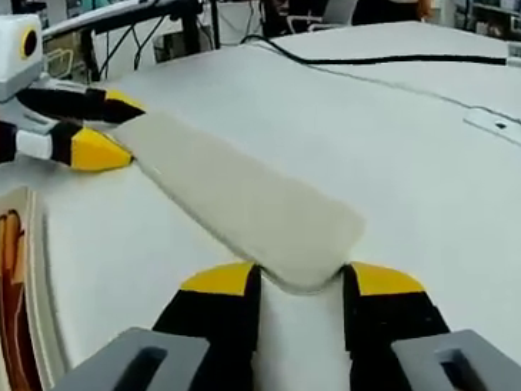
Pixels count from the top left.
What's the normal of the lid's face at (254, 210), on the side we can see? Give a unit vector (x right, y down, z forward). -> [-0.10, -0.77, -0.63]
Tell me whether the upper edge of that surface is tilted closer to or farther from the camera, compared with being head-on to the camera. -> Farther from the camera.
